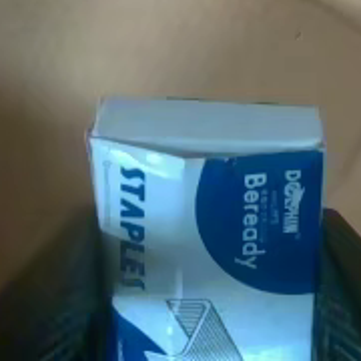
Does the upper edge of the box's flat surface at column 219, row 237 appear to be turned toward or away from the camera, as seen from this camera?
Toward
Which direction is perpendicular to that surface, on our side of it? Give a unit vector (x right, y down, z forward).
(-0.04, 0.49, -0.87)
